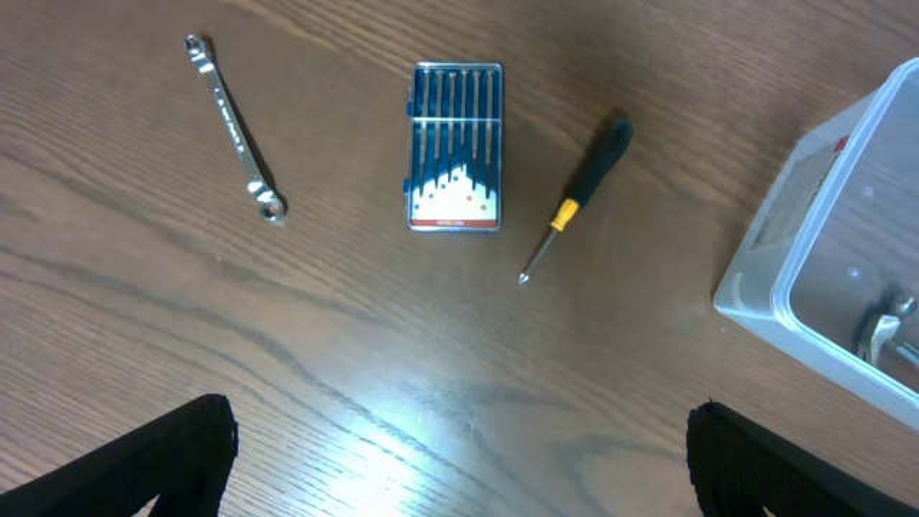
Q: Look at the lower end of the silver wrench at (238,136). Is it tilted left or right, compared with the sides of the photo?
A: right
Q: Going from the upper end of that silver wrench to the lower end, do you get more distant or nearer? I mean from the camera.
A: nearer
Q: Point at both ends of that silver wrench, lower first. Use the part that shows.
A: (276,224) and (193,34)
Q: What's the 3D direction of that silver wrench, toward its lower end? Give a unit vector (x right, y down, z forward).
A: [0.44, 0.89, -0.12]
